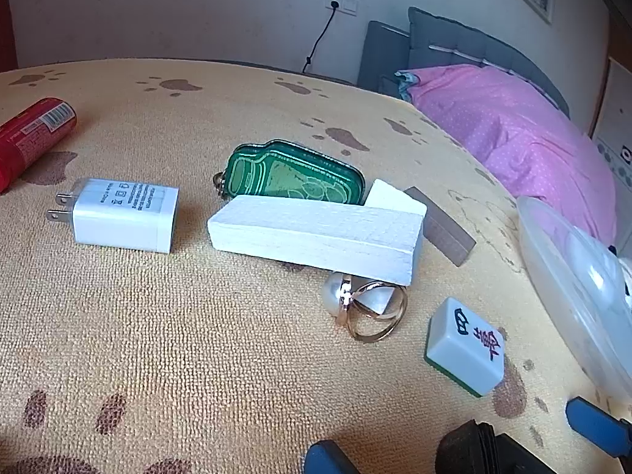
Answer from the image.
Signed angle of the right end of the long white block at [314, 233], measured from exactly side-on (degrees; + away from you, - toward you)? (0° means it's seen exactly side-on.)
-21

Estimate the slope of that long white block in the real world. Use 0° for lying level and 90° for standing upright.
22°.

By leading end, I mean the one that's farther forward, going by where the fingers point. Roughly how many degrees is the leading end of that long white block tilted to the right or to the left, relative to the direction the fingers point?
Left by 45°.

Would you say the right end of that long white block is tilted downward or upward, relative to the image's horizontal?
Down.

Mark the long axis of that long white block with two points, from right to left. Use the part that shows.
[418, 255] and [208, 219]

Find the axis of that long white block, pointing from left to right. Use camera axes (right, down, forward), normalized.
[0.94, 0.14, -0.32]

